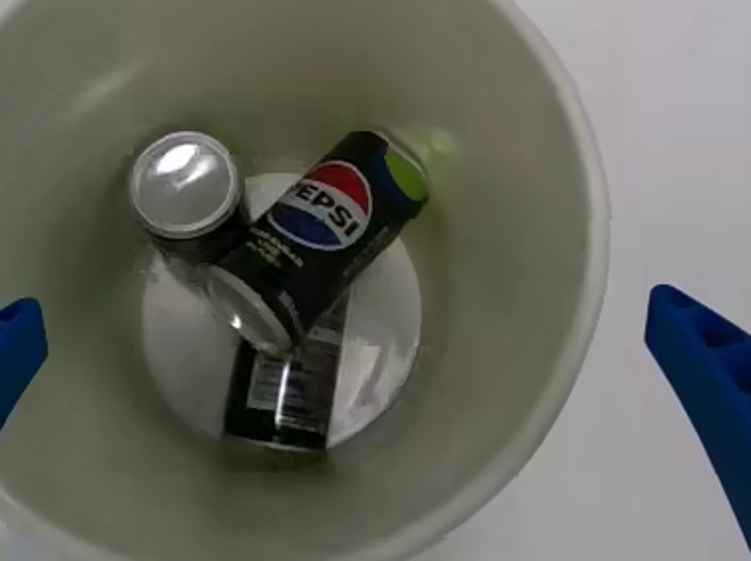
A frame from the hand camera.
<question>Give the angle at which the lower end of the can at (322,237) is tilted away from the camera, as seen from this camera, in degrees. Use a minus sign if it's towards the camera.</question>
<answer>-16</answer>
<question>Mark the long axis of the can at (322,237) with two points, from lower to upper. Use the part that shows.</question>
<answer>(235,328) and (404,150)</answer>
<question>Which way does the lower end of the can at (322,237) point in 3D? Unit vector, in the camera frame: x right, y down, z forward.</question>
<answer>[-0.64, 0.72, -0.27]</answer>
